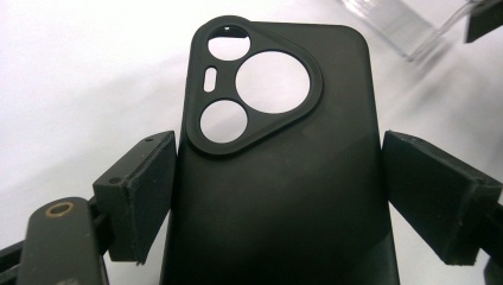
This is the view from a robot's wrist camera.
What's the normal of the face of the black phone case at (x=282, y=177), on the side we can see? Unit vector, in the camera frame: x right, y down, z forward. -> x=0.00, y=-0.25, z=-0.97
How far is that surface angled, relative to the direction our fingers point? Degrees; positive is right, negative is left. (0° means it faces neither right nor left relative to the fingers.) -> 0
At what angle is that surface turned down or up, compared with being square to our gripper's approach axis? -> 32 degrees up
